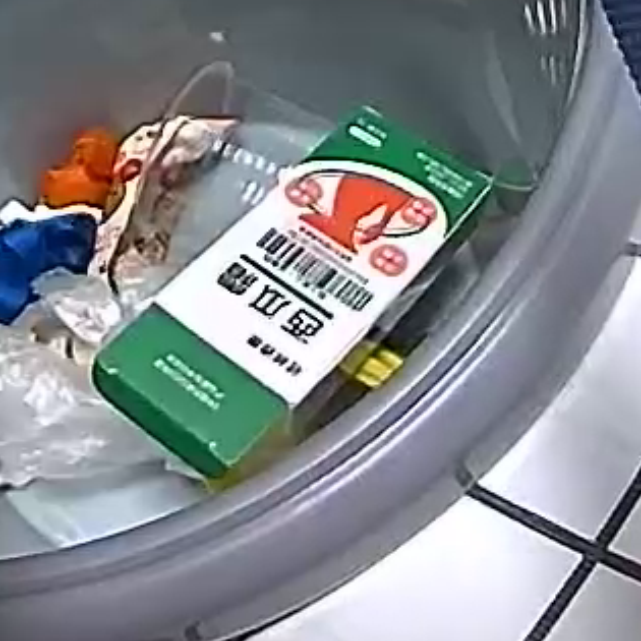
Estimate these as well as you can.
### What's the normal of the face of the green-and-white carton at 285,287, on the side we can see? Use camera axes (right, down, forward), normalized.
[0.04, -0.34, -0.94]

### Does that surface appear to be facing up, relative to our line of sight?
yep

